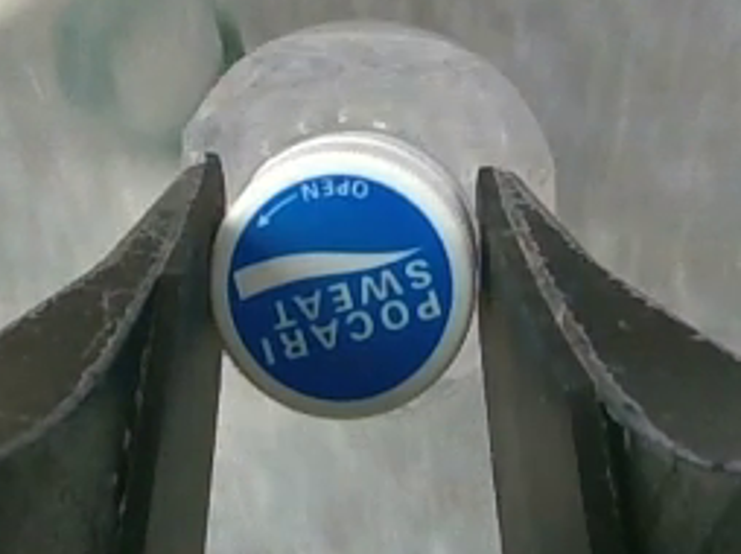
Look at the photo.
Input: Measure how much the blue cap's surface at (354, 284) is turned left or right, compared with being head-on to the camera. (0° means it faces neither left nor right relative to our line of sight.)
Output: 1 degree left
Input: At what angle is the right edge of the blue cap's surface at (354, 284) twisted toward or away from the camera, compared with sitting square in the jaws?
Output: 1 degree toward
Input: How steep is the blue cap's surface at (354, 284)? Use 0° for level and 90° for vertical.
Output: 16 degrees
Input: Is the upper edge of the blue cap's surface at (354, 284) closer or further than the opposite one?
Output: closer
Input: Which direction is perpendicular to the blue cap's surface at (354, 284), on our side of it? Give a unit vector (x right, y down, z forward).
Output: x=-0.01, y=0.20, z=-0.98
